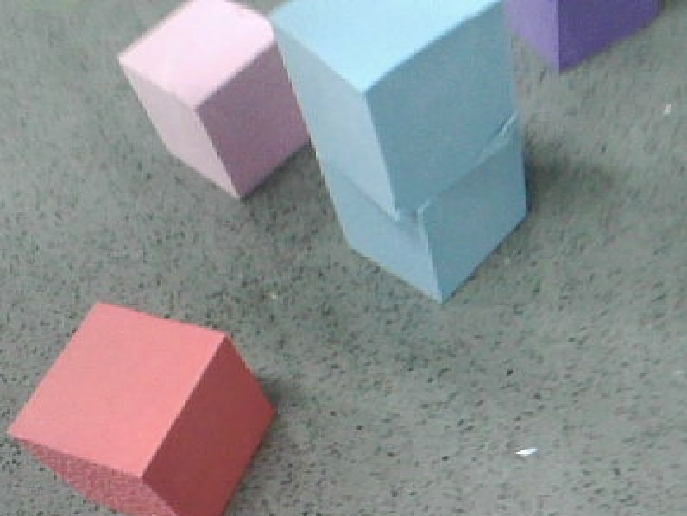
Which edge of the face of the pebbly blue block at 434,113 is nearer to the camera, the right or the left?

Left

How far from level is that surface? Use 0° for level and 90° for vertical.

90 deg

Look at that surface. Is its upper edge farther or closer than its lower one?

Closer

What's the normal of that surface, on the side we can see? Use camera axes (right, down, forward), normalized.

x=0.56, y=0.53, z=-0.64

